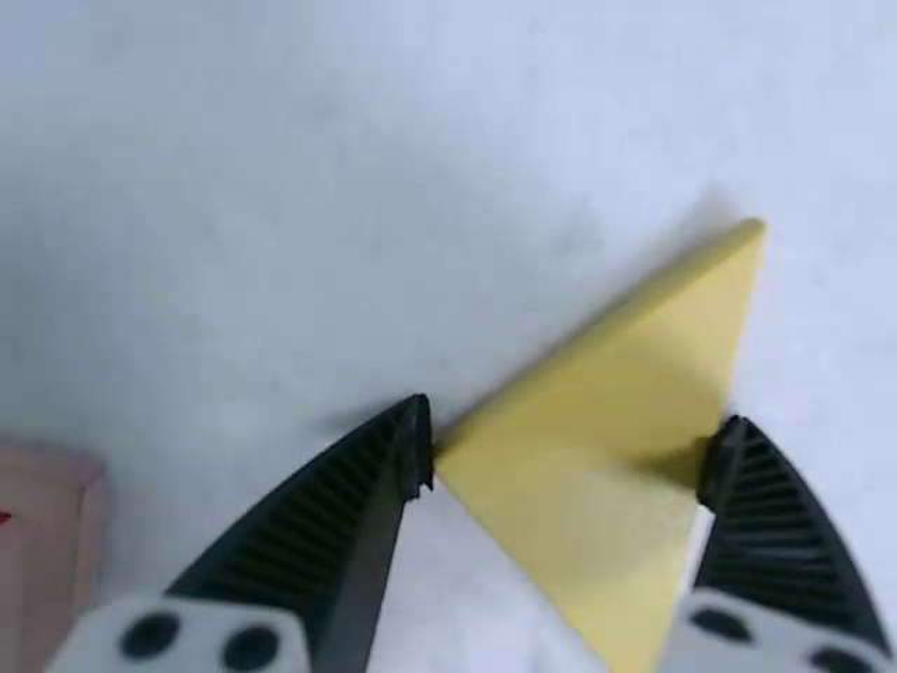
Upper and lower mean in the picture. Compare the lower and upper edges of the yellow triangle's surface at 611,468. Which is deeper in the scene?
The lower edge
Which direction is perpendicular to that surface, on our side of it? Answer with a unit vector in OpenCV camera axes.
[-0.01, 0.37, -0.93]
